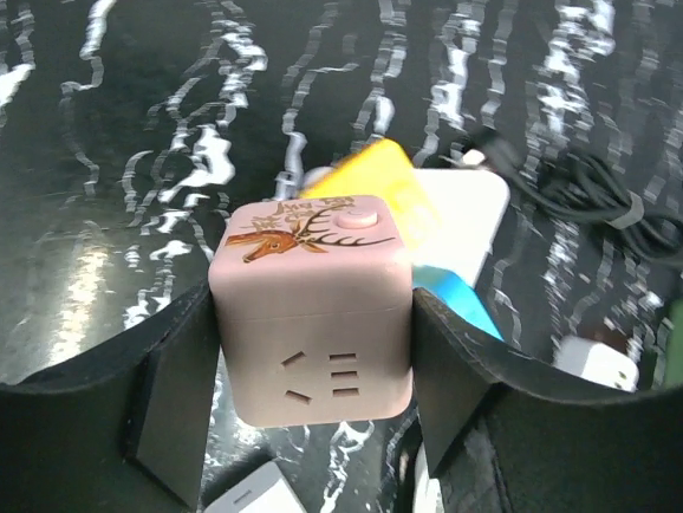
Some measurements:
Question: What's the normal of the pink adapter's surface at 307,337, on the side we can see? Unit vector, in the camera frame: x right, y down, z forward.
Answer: (0.07, 0.44, -0.90)

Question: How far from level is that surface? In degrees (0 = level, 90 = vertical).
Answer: 28°

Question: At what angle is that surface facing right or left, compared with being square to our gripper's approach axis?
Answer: right by 3°

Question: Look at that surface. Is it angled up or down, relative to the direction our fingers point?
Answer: up

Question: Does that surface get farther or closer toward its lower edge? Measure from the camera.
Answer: farther

